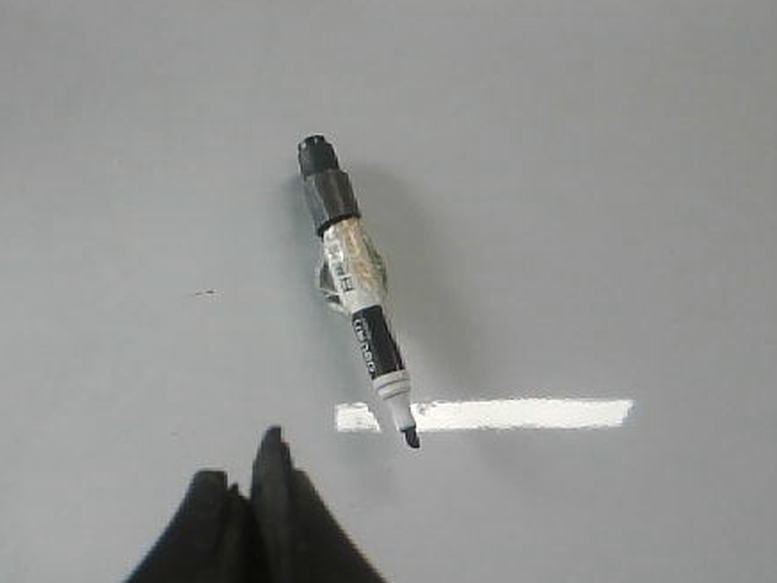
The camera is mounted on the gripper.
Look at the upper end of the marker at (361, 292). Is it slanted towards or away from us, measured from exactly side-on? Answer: Away from us.
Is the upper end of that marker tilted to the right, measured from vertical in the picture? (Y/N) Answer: N
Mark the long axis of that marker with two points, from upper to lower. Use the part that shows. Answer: (310, 136) and (412, 448)
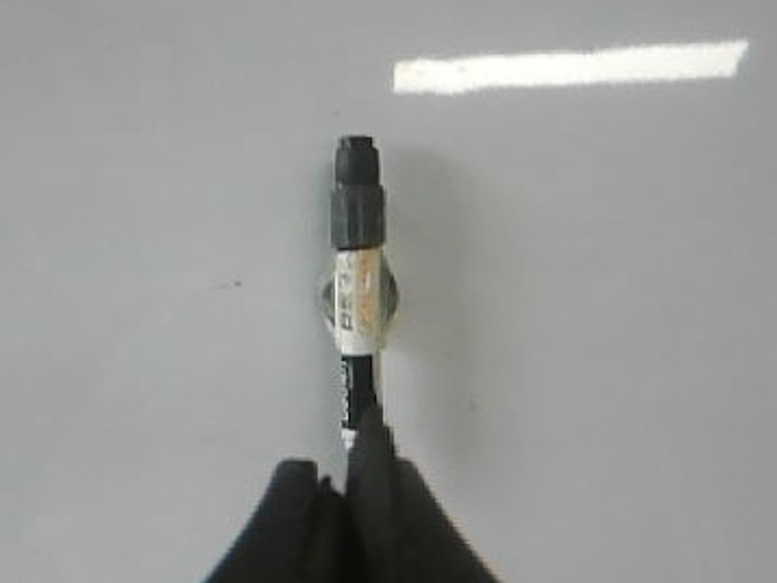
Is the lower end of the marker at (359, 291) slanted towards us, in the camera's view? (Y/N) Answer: N
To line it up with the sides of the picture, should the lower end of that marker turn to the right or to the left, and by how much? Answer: Turn it 1° to the left.
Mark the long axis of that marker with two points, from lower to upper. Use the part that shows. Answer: (362, 446) and (356, 136)
